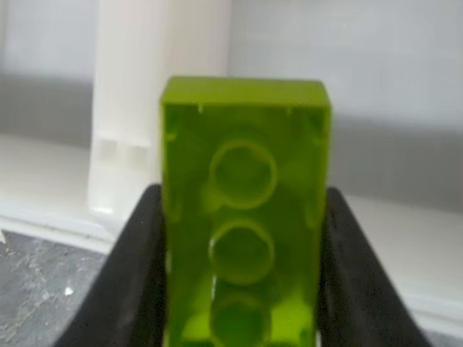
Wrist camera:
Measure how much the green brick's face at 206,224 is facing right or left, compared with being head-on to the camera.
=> left by 6 degrees
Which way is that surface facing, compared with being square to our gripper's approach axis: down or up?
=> up
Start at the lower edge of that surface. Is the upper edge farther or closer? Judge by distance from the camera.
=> closer
